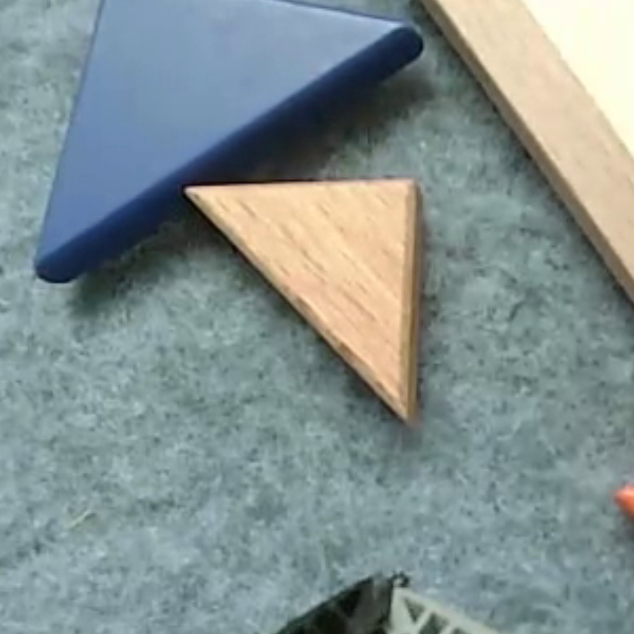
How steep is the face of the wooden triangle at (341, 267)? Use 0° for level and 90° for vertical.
2°

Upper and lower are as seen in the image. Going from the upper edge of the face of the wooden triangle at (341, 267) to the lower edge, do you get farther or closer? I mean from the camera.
closer

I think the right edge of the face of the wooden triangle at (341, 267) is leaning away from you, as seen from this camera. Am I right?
no

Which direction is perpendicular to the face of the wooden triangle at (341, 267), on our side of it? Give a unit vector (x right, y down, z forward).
[-0.26, -0.26, -0.93]

